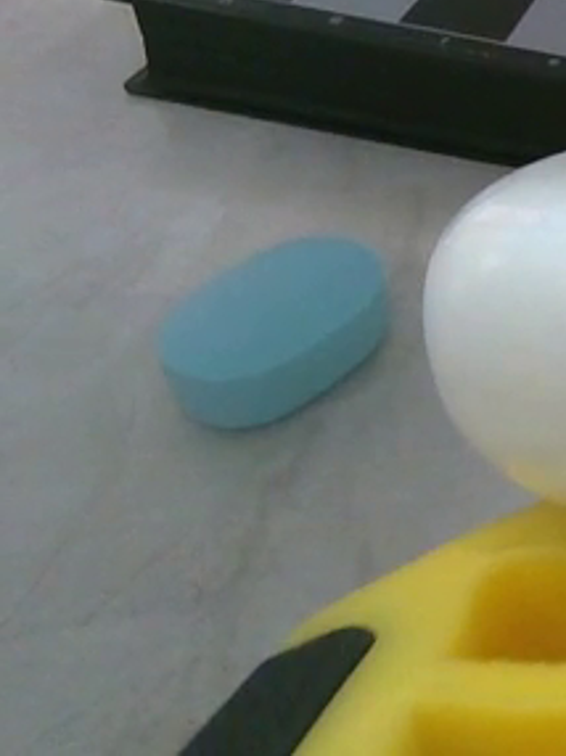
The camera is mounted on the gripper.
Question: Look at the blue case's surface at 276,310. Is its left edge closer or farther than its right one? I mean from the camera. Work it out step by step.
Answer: Normal (right, down, forward): x=-0.16, y=-0.64, z=-0.75
Result: Farther

